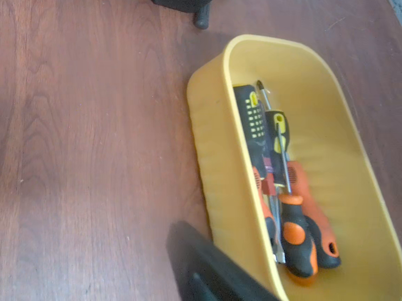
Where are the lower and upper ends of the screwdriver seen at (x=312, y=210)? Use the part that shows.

(x=337, y=269) and (x=291, y=161)

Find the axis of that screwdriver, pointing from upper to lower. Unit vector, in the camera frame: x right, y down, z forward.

[0.20, 0.96, -0.19]

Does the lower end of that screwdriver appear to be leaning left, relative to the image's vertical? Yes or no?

no

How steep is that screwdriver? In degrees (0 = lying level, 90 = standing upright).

9 degrees

